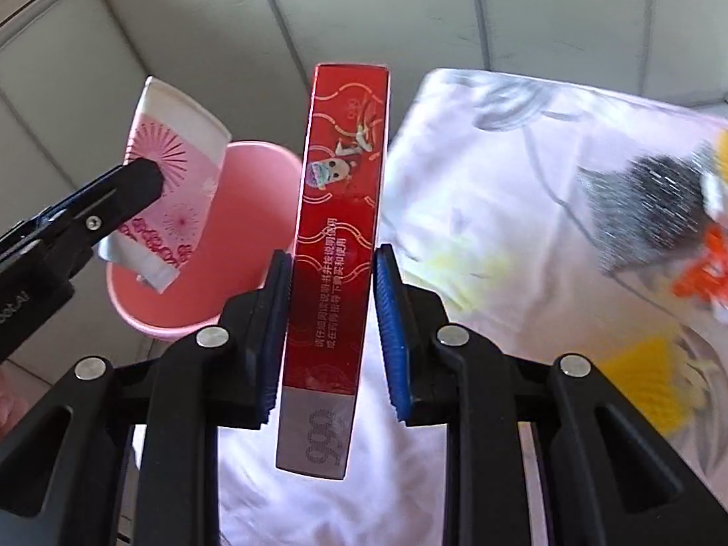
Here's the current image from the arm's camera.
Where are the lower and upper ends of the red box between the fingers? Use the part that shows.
(312, 478) and (352, 62)
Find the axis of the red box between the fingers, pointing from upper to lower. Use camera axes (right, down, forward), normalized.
x=-0.09, y=0.99, z=0.06
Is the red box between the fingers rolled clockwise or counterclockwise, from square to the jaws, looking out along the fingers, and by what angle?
clockwise by 6 degrees
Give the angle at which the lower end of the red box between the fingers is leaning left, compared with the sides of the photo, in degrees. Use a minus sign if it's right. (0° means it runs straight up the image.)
6
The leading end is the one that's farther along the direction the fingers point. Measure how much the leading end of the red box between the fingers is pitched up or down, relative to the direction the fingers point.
up by 63 degrees
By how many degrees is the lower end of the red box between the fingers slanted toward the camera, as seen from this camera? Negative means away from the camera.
-5
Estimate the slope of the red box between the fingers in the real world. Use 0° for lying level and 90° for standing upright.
31 degrees
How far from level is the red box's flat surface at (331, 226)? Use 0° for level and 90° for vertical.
38 degrees
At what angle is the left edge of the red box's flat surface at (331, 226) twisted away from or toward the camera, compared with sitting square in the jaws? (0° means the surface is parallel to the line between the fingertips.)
away by 3 degrees
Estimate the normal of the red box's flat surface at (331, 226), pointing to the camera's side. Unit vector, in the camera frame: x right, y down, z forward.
x=0.03, y=0.07, z=-1.00
